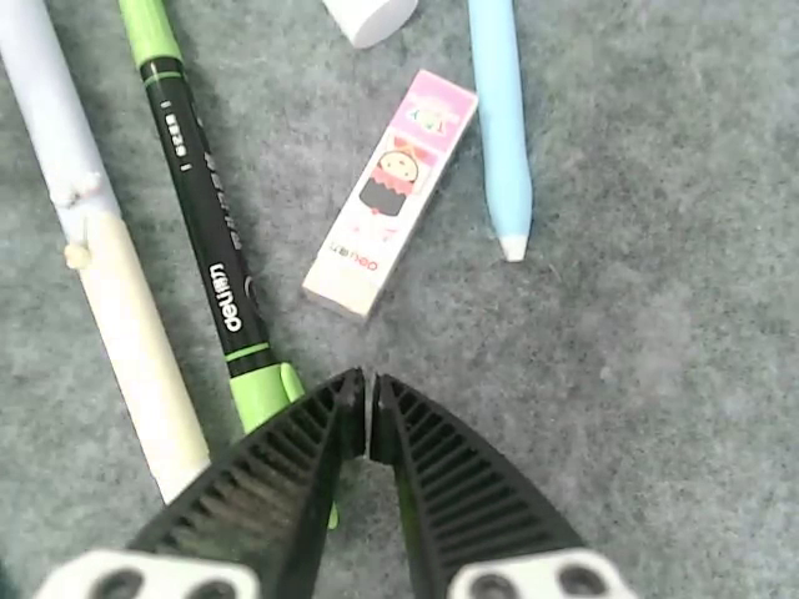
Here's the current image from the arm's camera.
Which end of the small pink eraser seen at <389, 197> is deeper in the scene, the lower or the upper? the upper end
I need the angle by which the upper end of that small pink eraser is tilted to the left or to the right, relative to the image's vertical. 27 degrees to the right
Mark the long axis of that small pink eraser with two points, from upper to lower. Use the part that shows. <449, 78> and <332, 307>
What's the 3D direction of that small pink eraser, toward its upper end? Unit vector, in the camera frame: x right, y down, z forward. x=0.43, y=-0.89, z=0.15
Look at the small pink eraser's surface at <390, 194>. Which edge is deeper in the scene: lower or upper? the upper edge
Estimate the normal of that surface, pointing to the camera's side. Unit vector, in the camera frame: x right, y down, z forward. x=0.08, y=-0.13, z=-0.99
